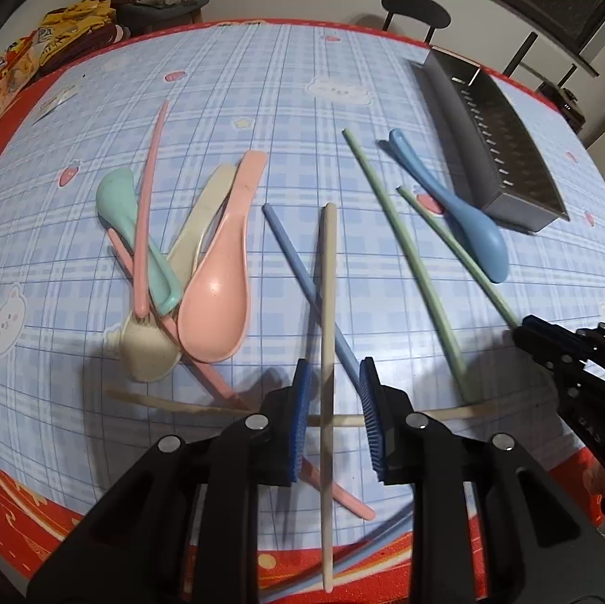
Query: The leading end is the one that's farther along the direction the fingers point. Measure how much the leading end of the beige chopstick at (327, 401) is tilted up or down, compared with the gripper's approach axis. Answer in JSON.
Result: {"direction": "up", "degrees": 58}
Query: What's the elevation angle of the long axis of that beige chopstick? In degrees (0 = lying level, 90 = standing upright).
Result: 1 degree
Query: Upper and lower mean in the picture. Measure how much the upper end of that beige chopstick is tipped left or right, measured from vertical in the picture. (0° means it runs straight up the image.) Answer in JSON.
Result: {"direction": "none", "degrees": 0}
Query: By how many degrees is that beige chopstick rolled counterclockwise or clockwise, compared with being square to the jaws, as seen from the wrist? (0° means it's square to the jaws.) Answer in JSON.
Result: {"direction": "none", "degrees": 0}
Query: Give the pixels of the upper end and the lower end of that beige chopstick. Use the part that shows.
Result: (329, 202) and (327, 593)
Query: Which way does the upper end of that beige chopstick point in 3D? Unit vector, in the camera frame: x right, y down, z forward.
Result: [0.03, -0.96, 0.28]
